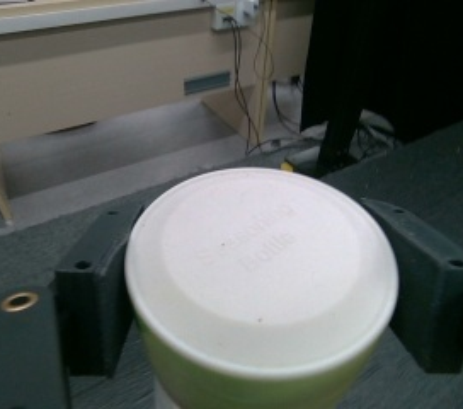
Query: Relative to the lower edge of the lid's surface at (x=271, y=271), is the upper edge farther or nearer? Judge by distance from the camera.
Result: Farther
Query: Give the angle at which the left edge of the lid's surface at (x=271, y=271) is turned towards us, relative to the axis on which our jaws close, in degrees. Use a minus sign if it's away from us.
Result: 0
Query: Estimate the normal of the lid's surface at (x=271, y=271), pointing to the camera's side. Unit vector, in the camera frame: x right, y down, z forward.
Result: [0.04, -0.70, -0.71]
